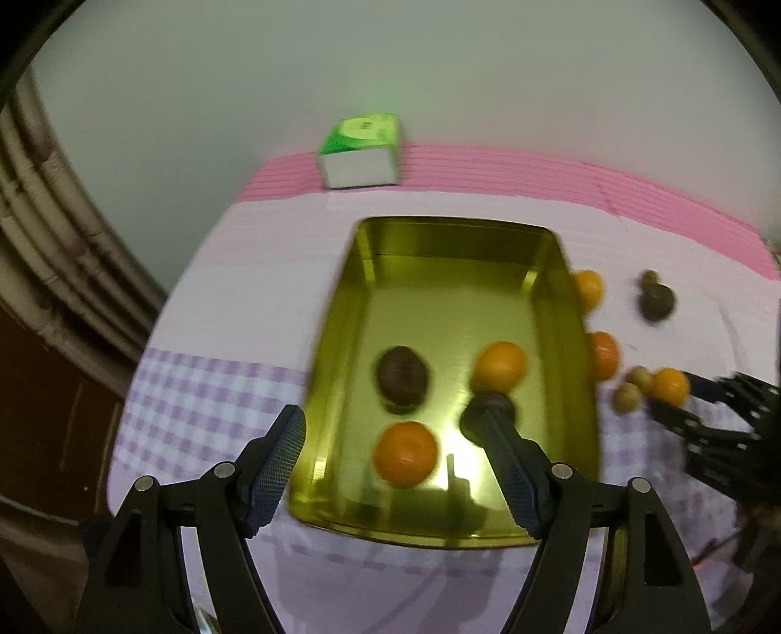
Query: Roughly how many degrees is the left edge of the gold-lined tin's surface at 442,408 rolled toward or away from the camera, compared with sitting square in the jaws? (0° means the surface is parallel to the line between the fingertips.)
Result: away by 6 degrees
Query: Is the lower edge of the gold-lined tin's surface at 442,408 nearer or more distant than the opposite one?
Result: nearer
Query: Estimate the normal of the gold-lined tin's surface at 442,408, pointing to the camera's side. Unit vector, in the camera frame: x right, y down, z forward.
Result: x=-0.09, y=-0.55, z=-0.83
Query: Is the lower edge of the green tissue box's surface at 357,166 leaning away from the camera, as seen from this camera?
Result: yes
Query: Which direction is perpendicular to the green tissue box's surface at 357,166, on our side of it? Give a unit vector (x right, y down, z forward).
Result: x=-0.04, y=0.82, z=-0.58
